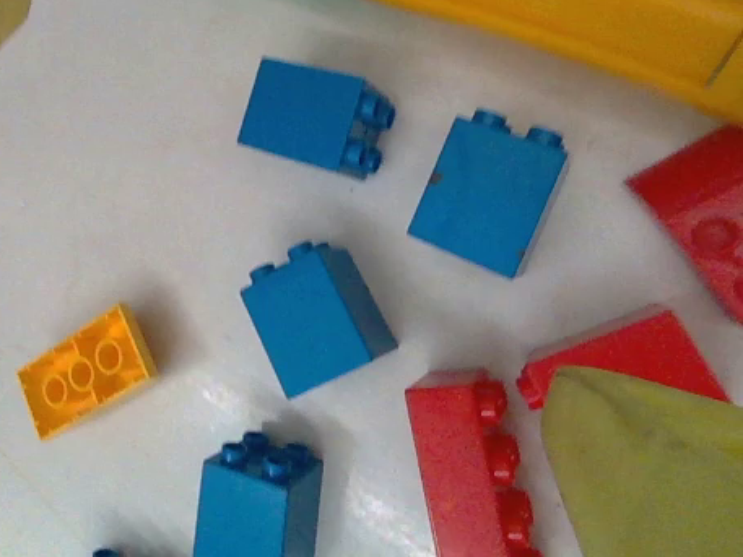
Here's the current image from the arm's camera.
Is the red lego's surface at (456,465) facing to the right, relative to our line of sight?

No

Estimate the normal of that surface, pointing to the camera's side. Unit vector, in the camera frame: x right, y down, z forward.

x=-0.28, y=0.04, z=-0.96

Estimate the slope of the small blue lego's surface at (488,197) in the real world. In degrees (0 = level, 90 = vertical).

1°

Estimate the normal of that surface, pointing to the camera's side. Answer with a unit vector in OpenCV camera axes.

x=-0.27, y=0.04, z=-0.96

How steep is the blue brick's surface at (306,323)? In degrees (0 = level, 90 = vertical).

0°

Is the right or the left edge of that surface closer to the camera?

The right edge

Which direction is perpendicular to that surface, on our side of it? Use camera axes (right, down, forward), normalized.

x=-0.28, y=0.04, z=-0.96

